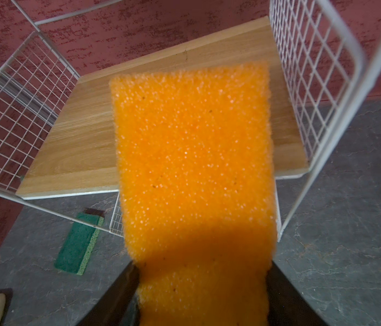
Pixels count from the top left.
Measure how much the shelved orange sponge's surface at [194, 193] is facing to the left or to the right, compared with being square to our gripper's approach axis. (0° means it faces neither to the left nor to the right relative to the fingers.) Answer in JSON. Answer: {"direction": "left", "degrees": 5}
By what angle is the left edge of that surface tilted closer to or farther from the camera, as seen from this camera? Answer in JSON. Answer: {"direction": "farther", "degrees": 5}
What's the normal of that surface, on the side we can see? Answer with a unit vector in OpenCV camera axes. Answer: (-0.11, 0.02, -0.99)
